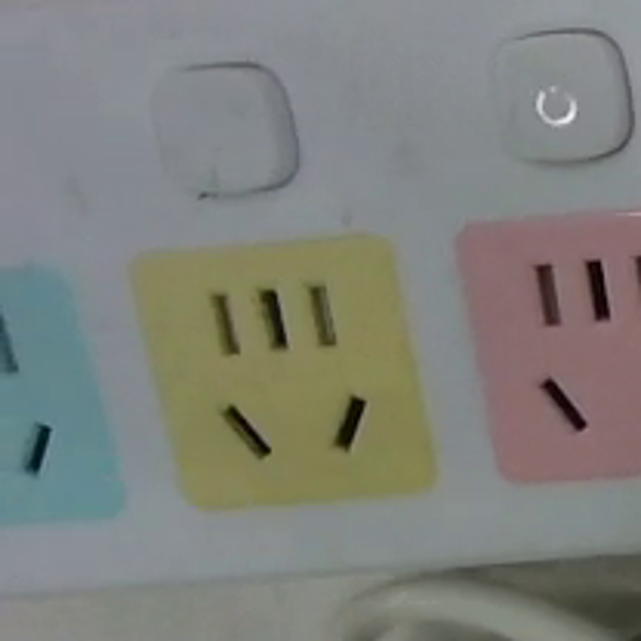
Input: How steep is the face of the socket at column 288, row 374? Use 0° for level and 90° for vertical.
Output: 3°
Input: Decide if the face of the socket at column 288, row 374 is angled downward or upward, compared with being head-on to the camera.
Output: down
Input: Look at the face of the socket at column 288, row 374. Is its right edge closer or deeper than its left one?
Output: closer
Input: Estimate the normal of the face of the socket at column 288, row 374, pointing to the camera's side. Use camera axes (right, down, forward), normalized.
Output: (-0.48, 0.18, -0.86)
